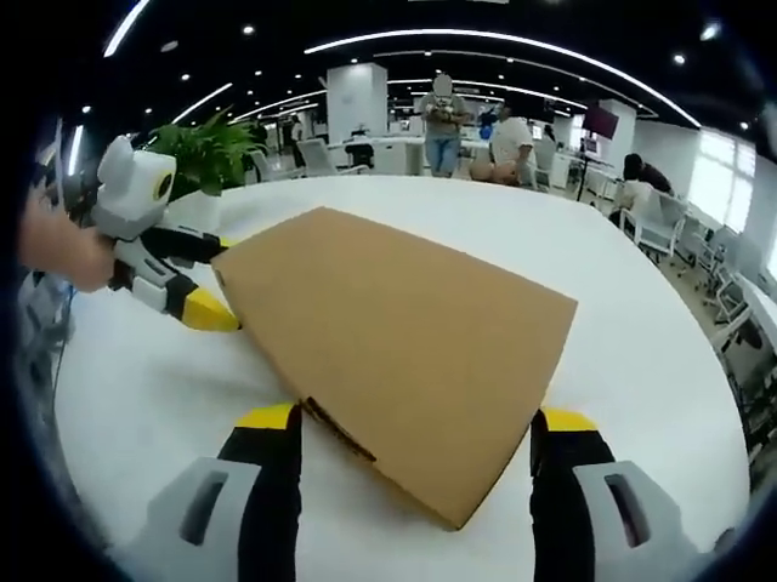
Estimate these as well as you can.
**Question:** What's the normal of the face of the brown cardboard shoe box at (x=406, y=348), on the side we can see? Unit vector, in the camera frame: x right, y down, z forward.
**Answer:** [-0.09, -0.78, -0.62]

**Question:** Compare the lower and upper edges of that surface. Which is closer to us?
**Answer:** Lower.

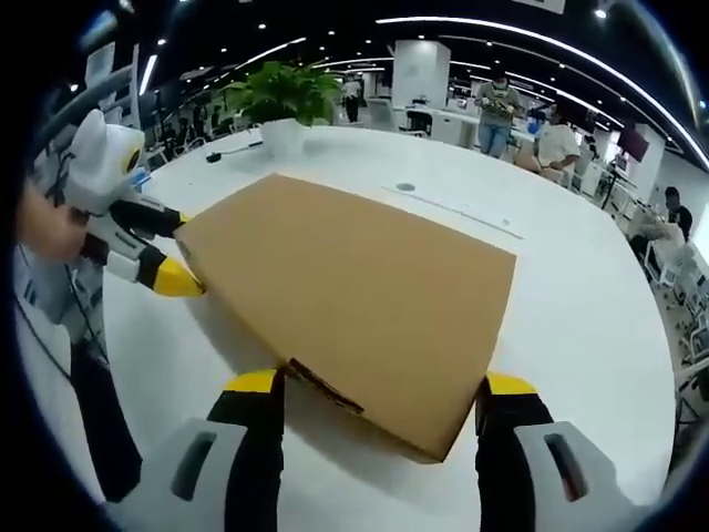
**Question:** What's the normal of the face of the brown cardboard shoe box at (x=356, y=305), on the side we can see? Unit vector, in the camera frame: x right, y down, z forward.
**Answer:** [-0.07, -0.70, -0.71]

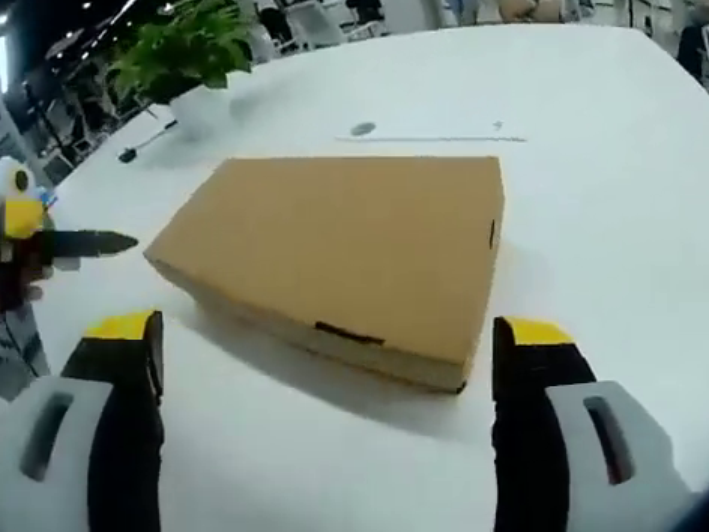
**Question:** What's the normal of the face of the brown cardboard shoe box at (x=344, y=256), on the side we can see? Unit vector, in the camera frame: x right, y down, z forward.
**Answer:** [-0.28, -0.58, -0.76]

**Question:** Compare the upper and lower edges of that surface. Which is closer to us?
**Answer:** Lower.

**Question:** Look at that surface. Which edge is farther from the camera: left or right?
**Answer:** Left.

